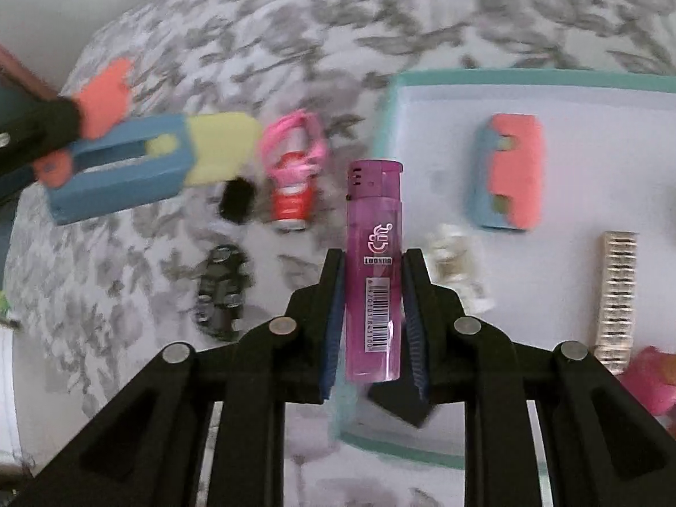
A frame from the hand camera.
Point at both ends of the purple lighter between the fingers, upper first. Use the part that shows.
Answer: (374,159) and (373,385)
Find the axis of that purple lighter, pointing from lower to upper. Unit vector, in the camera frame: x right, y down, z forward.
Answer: [0.02, -1.00, 0.00]
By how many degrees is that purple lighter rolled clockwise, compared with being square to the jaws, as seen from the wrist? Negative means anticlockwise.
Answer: 0
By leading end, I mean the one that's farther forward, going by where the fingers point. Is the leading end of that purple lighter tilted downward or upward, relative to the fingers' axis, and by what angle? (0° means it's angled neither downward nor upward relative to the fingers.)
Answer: up by 61°
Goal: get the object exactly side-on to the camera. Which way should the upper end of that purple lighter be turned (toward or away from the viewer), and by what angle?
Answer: turn it away from the viewer by 3°
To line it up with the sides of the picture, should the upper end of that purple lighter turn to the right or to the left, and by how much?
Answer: 0°
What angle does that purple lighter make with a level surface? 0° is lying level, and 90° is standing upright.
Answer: 9°
